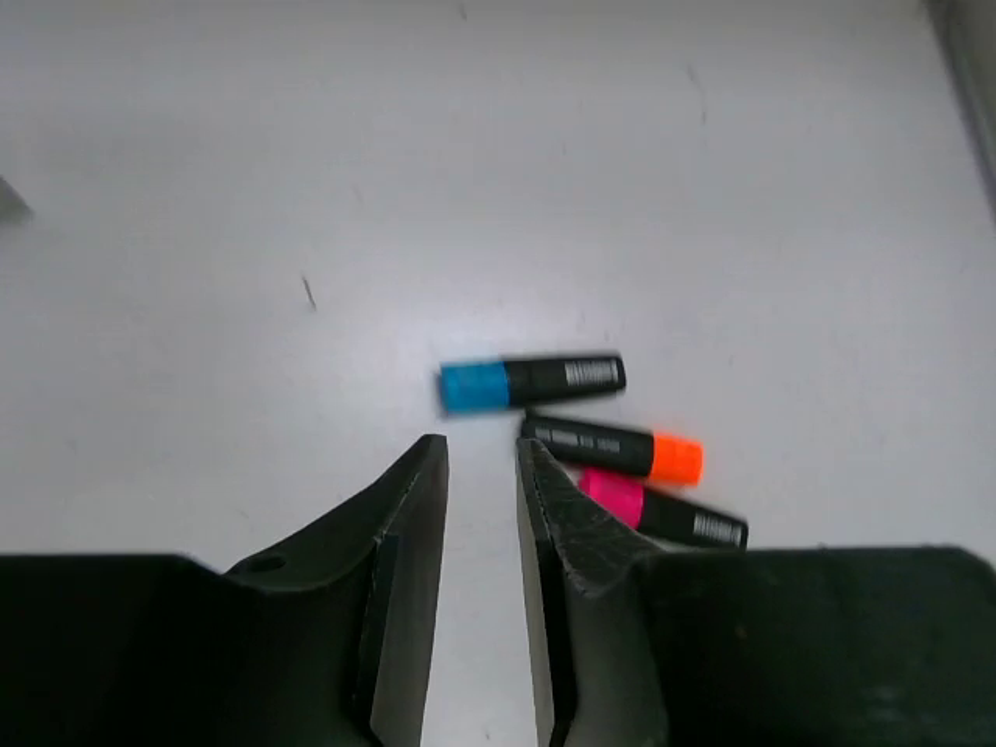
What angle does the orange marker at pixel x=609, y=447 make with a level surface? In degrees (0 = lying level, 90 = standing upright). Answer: 3°
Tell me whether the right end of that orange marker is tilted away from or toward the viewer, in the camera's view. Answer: away
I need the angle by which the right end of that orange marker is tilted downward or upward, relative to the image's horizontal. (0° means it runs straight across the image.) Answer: down by 12°
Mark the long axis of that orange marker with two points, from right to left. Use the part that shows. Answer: x=702, y=468 and x=521, y=428
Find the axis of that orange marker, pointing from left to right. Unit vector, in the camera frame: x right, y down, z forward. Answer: (0.96, 0.22, 0.19)
